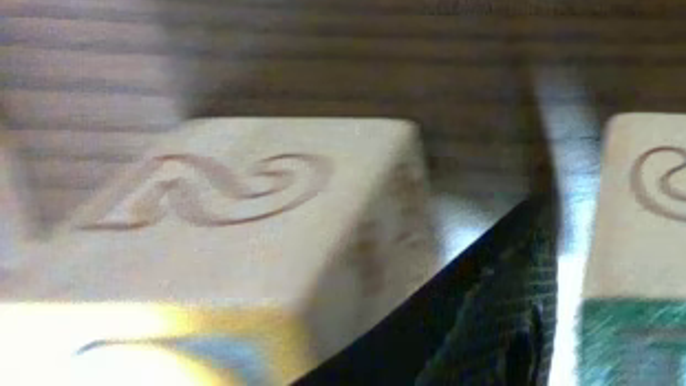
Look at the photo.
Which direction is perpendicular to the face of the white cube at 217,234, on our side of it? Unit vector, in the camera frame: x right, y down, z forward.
(-0.20, -0.79, -0.58)
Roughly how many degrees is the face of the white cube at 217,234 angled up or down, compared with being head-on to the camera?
up by 53°
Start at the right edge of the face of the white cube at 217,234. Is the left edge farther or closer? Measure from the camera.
farther
